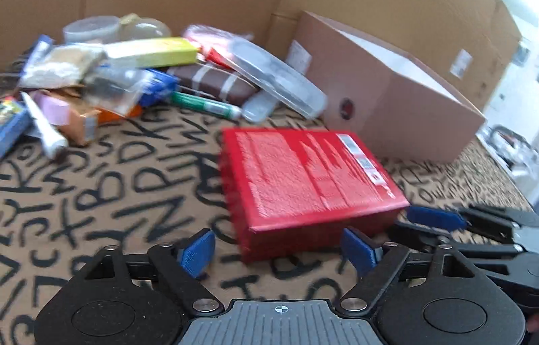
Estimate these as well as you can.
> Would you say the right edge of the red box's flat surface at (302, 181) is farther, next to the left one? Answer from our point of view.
yes
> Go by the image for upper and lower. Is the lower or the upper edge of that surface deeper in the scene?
upper
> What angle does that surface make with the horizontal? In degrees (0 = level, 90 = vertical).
4 degrees
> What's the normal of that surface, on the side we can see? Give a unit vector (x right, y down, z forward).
x=0.21, y=-0.70, z=-0.68
